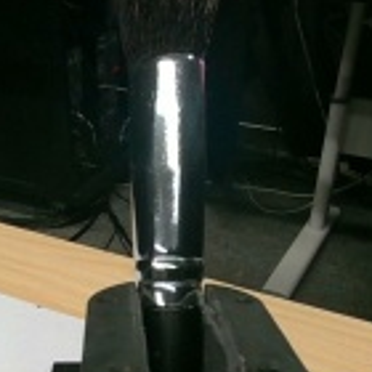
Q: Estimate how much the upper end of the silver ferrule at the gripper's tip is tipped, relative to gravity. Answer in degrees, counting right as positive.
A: -4
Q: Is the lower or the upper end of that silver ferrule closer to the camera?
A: lower
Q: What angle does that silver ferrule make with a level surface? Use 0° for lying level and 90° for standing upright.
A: 58 degrees
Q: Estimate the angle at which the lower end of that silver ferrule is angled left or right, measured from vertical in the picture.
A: 0 degrees
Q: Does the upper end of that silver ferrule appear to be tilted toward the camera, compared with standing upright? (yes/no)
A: no
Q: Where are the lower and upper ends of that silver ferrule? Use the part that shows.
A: (170,306) and (169,55)
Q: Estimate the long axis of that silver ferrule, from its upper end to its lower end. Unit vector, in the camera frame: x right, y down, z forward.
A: x=0.01, y=0.99, z=-0.14
